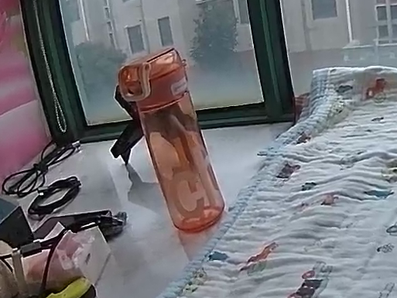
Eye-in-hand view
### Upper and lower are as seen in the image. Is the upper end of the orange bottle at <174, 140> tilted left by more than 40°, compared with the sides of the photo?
No.

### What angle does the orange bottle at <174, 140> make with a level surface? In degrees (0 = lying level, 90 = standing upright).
89°.

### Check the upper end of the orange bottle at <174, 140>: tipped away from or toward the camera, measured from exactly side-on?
Toward the camera.

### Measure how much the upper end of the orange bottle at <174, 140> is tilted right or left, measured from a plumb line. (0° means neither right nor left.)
0°.

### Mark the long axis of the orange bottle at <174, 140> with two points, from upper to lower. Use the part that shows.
<152, 49> and <204, 228>

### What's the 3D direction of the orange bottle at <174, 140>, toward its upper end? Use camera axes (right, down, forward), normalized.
x=-0.30, y=-0.91, z=-0.29

